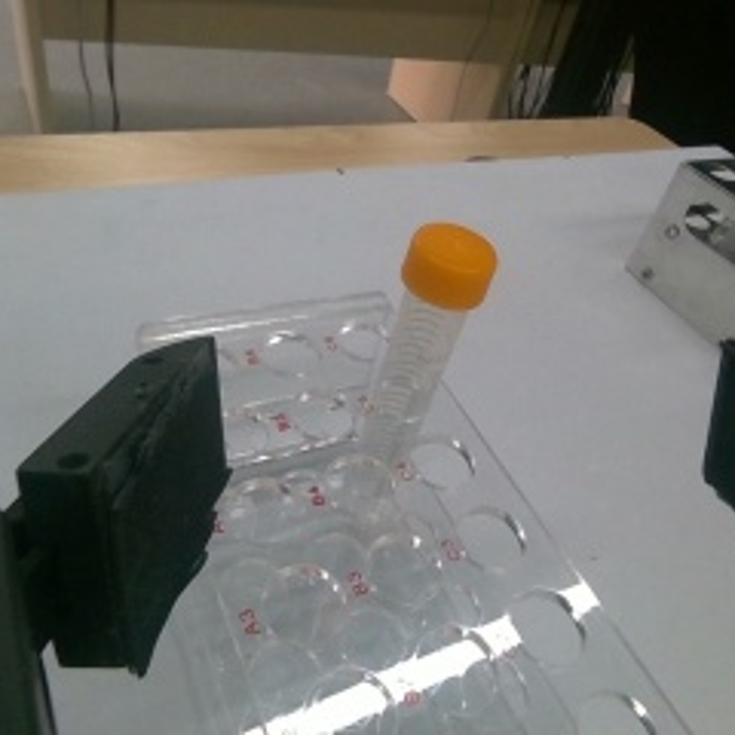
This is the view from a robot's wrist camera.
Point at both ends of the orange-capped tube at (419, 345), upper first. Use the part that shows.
(464, 227) and (375, 461)

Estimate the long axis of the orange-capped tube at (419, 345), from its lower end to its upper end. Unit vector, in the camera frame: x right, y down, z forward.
[0.24, -0.74, -0.63]

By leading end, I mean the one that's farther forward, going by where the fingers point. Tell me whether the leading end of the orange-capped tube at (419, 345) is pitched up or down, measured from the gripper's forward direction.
Down.

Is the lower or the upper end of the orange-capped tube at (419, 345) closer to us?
Upper.

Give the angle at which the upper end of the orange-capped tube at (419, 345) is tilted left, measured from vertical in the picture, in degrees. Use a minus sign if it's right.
-21

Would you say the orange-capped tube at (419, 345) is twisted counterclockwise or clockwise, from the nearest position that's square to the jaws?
Clockwise.

